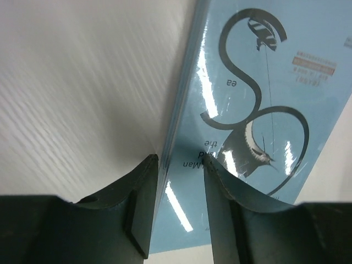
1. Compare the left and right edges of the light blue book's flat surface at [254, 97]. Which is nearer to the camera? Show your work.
Normal (right, down, forward): [0.32, 0.41, -0.86]
Result: Left.
